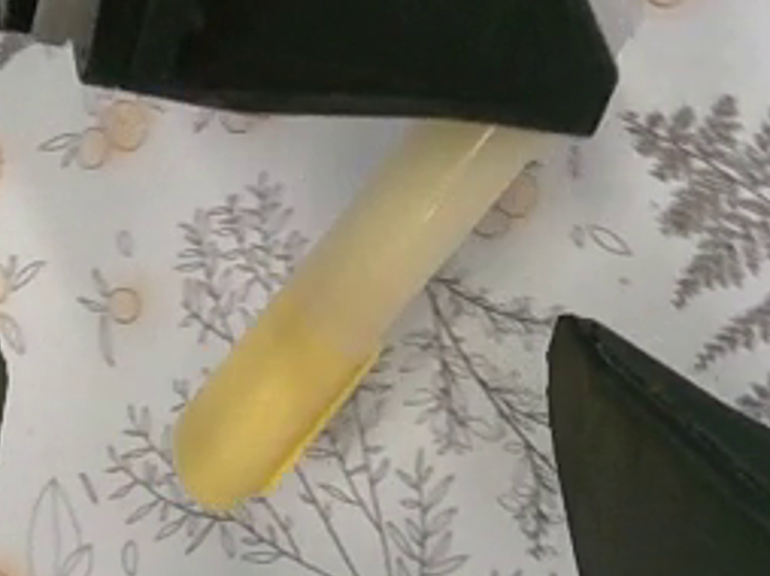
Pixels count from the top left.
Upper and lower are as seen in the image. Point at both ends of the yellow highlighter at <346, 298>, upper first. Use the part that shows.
<491, 96> and <198, 502>

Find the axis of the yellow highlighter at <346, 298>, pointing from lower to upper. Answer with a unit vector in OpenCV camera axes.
x=0.58, y=-0.79, z=-0.19

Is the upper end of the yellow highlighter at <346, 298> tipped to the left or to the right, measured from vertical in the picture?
To the right

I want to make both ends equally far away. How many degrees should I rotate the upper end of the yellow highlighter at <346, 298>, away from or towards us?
Turn it 13° away from us

